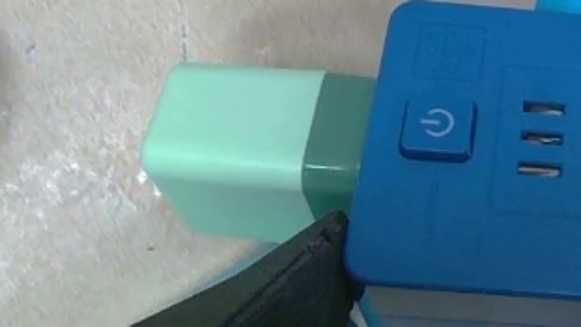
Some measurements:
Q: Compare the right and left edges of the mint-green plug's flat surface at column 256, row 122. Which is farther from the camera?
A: Left
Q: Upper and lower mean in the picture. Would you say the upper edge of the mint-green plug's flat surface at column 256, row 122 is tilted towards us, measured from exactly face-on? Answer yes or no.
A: No
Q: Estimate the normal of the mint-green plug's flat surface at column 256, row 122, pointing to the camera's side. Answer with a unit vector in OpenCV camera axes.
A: (-0.28, -0.38, -0.88)
